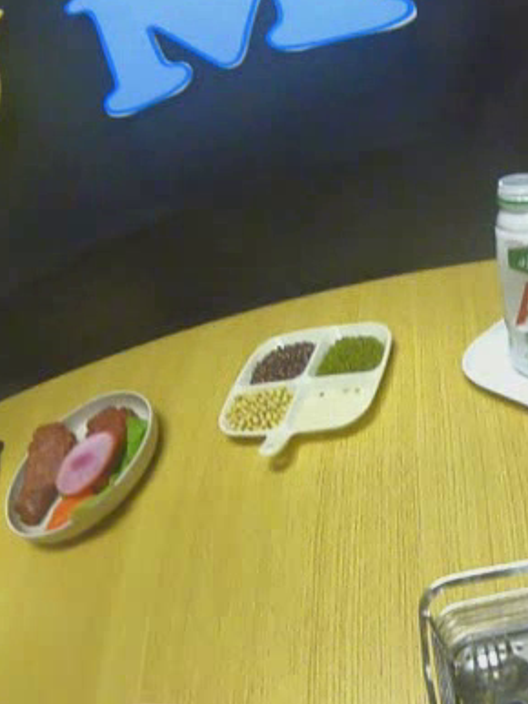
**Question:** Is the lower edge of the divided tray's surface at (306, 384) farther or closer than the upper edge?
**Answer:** Closer

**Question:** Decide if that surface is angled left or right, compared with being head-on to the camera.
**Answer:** Left

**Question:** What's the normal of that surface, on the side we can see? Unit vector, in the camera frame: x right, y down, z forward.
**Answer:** [-0.37, -0.80, -0.47]

